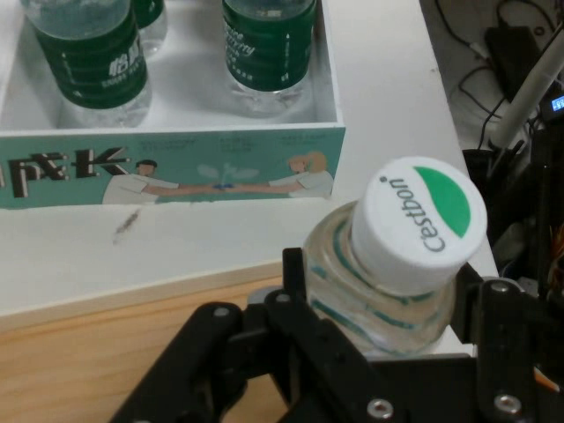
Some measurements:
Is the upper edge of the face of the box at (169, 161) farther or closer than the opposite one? closer
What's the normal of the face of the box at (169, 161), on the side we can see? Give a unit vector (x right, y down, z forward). x=0.07, y=0.87, z=-0.48
